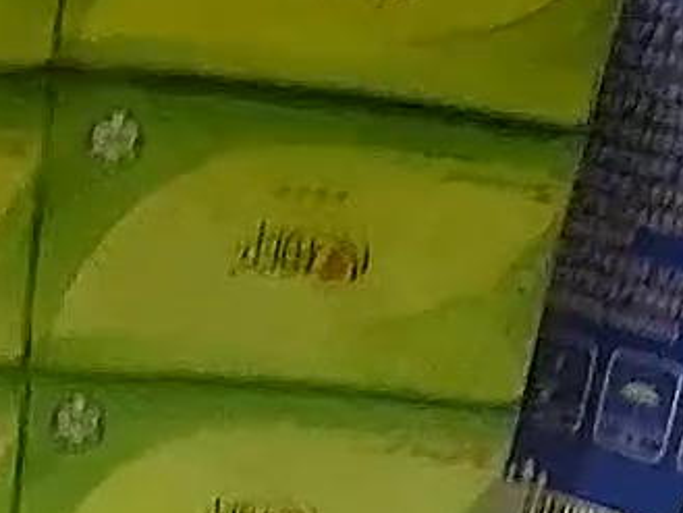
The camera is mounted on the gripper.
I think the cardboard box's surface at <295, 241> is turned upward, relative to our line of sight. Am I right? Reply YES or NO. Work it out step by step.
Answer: Normal (right, down, forward): x=0.09, y=0.24, z=-0.97
Result: NO
